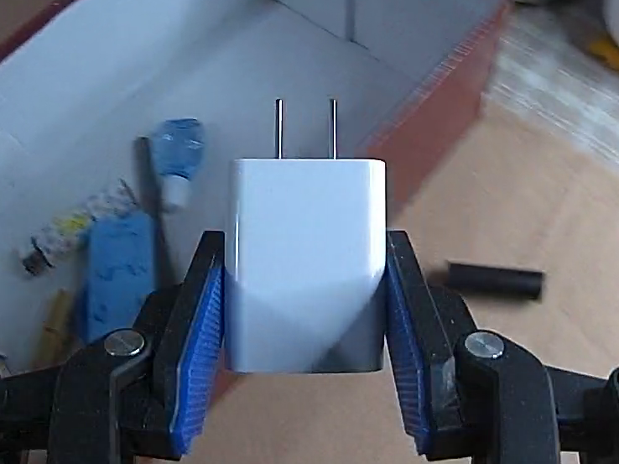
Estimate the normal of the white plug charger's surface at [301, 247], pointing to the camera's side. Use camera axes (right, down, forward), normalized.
[0.01, -0.02, -1.00]
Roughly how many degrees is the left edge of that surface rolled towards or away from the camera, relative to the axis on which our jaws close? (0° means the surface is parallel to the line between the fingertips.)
0°.
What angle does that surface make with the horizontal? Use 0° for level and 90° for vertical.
21°.
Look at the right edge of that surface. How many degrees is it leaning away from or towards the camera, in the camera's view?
0°.
